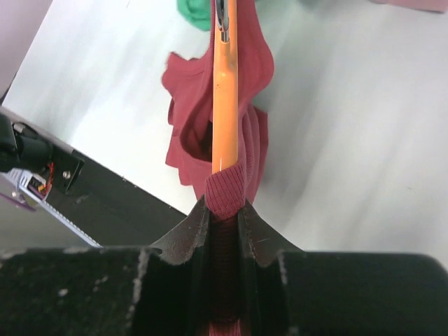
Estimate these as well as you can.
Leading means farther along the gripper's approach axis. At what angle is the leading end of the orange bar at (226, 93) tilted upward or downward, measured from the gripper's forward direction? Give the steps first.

Ends: upper (228, 0); lower (225, 173)
Axis, lower to upper (right, down, forward): x=0.02, y=-0.98, z=0.18
Fingers: x=0.01, y=-0.77, z=0.64
Result: Up by 29°.

